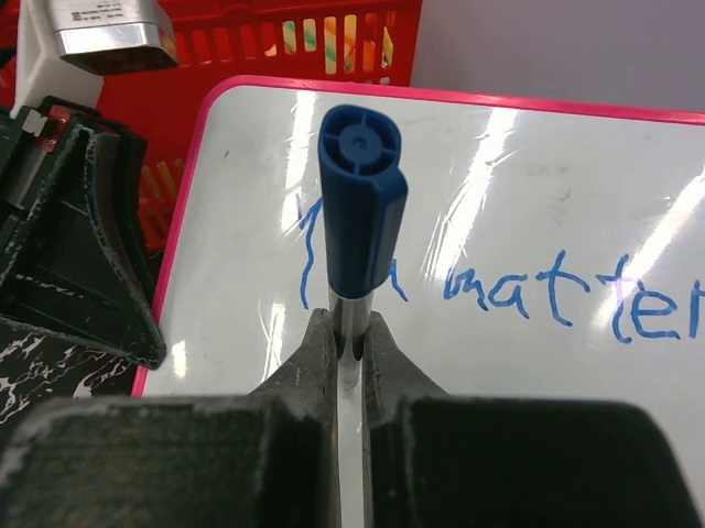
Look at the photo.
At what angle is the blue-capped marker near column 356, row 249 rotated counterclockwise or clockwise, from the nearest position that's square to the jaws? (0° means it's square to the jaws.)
3° clockwise
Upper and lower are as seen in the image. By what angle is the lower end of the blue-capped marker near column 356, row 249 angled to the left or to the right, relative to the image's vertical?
4° to the left
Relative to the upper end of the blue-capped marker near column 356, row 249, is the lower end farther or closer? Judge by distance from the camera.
farther
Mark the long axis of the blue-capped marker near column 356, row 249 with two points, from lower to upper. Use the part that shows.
column 346, row 388 and column 366, row 106
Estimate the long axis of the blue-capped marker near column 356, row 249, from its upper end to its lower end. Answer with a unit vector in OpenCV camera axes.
(-0.03, 0.49, 0.87)
